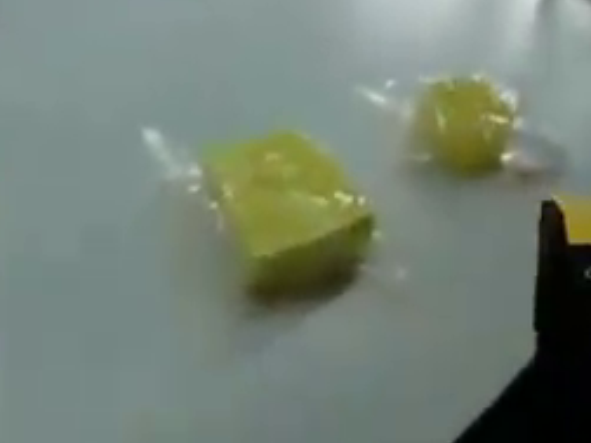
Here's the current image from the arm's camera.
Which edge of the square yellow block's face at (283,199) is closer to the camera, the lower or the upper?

the lower edge

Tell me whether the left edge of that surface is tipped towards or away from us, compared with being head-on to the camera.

towards

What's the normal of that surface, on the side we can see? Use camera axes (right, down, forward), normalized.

(0.17, -0.63, -0.76)

